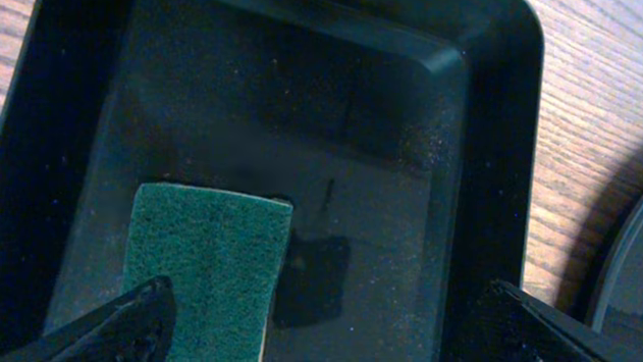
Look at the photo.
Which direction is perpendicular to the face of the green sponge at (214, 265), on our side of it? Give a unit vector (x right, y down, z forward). [0.22, -0.06, -0.97]
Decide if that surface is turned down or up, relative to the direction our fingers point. up
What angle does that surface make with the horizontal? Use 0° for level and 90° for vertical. 2 degrees
